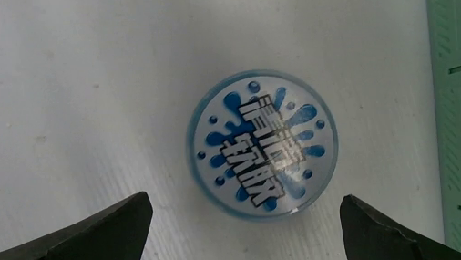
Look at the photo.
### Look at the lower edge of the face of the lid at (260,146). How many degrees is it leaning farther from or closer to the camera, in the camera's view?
0 degrees

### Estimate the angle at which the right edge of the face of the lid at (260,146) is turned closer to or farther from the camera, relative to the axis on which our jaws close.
farther by 3 degrees

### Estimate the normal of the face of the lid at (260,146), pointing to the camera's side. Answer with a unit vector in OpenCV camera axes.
(-0.02, -0.04, -1.00)

